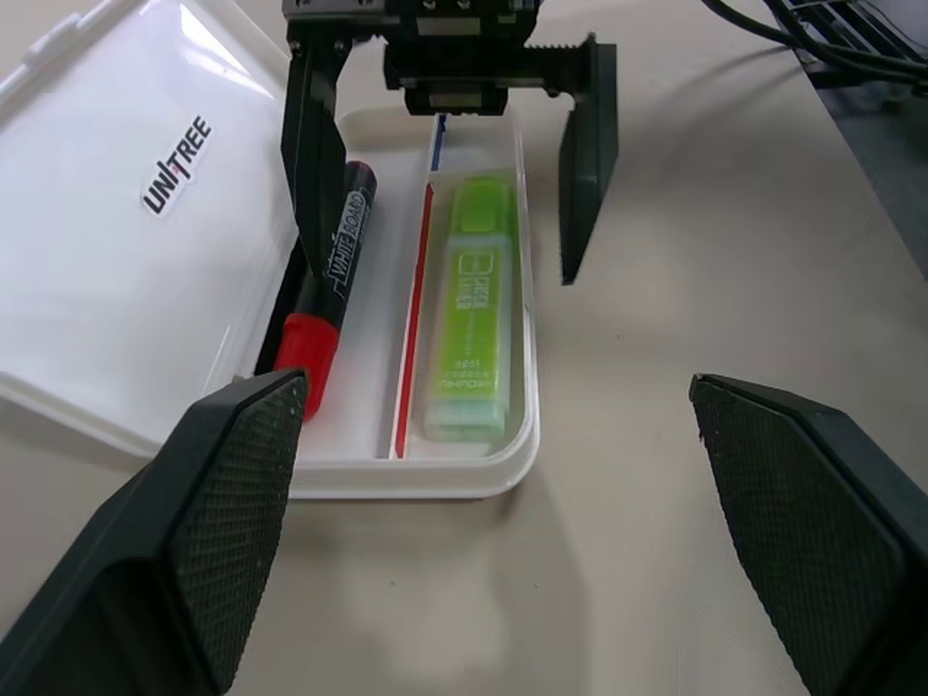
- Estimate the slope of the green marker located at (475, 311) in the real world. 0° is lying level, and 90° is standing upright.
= 0 degrees
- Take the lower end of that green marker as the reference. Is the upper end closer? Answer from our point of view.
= no
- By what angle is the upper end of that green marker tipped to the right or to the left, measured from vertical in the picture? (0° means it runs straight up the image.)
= right by 5 degrees
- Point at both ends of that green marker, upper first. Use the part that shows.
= (487, 177) and (463, 441)
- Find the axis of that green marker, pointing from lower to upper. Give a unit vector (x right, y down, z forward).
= [0.08, -0.77, 0.63]
